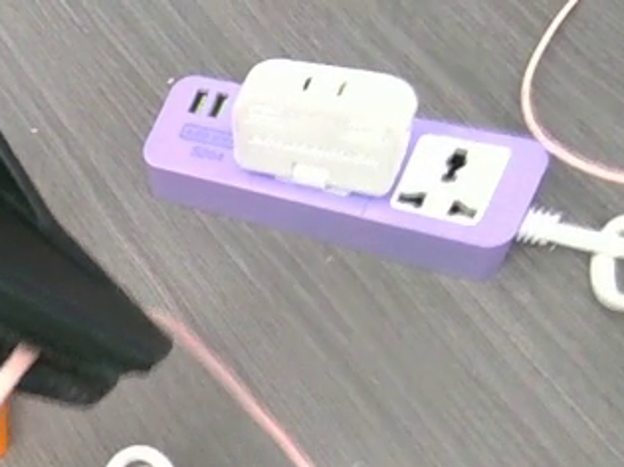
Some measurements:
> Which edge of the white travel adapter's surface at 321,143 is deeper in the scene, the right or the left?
the left edge
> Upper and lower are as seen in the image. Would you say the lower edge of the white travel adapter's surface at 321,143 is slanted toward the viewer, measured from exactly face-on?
no
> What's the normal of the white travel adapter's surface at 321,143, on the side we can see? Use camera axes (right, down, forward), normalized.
x=-0.29, y=0.82, z=-0.48
